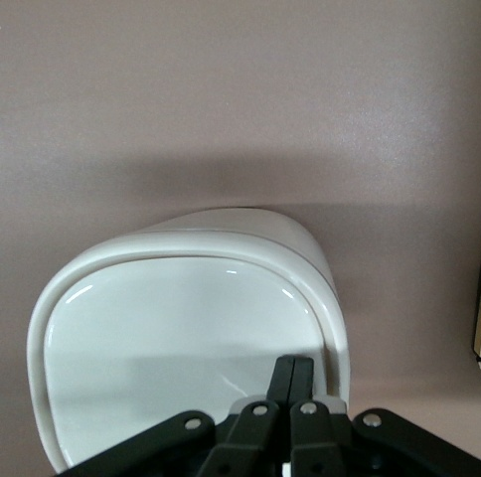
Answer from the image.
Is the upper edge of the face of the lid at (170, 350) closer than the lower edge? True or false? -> true
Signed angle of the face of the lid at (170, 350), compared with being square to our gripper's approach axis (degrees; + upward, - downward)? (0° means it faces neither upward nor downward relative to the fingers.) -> -7
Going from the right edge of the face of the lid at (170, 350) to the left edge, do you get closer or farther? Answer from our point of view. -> farther
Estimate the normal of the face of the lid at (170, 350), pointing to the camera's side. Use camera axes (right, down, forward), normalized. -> [-0.16, 0.25, -0.96]
